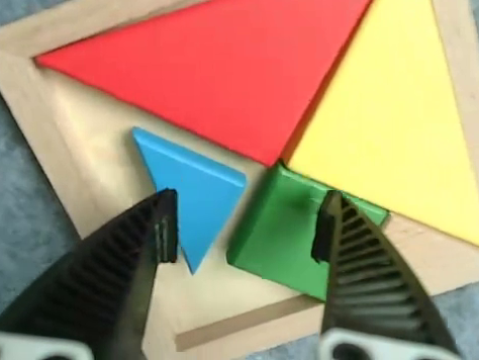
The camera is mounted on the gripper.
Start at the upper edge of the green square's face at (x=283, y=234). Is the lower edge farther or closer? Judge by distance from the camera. farther
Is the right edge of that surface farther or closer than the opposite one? farther
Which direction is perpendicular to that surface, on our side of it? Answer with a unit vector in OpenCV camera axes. (0.10, 0.43, -0.90)
